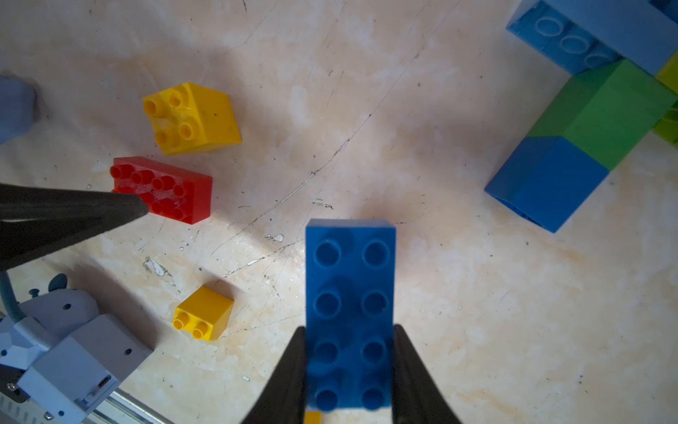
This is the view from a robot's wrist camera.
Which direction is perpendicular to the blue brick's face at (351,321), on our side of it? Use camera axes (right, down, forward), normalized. x=0.02, y=0.06, z=-1.00
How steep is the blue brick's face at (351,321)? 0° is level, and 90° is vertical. 15°
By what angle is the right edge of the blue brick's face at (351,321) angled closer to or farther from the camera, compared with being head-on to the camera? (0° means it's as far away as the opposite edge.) farther by 4°
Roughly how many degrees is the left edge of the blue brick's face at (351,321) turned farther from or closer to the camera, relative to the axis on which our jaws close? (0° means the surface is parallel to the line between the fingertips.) closer by 2°
